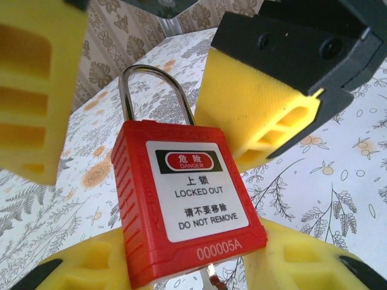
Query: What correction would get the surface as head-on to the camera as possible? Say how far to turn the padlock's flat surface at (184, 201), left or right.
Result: Turn it 24 degrees left
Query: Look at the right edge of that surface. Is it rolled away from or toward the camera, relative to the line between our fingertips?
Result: Away
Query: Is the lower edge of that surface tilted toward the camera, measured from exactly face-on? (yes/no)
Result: Yes
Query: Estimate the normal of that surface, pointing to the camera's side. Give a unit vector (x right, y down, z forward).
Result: [0.42, -0.52, -0.75]
